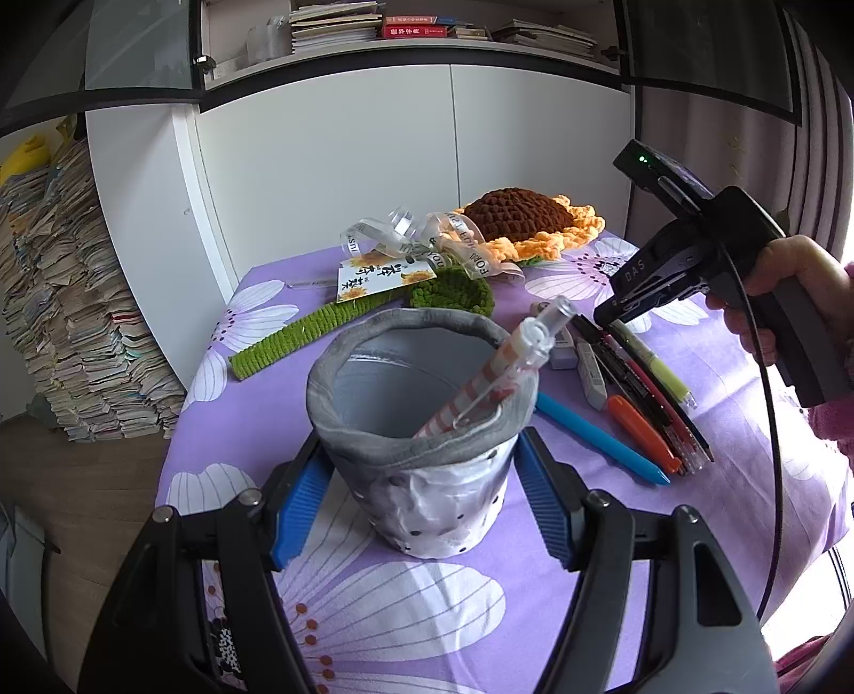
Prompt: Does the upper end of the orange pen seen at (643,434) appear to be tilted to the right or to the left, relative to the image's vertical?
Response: To the left

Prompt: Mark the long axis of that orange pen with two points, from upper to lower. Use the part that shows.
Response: (610,395) and (674,474)

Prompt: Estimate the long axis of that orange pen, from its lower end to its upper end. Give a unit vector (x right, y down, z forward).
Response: (-0.39, -0.63, 0.67)

